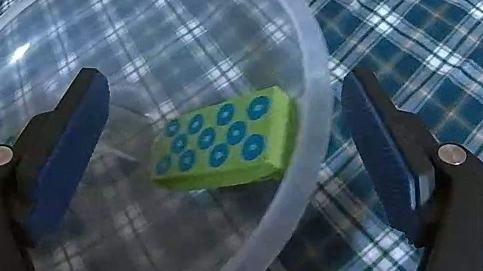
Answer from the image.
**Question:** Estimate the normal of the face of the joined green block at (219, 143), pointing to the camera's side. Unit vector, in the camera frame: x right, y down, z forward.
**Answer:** x=-0.63, y=-0.38, z=-0.68

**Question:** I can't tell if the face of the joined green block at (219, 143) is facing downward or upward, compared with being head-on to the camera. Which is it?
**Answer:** up

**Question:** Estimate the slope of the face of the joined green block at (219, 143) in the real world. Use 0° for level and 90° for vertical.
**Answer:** 23°

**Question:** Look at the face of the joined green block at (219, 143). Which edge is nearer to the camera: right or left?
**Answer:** right

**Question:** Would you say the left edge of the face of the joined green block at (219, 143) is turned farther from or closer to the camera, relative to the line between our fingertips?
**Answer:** farther

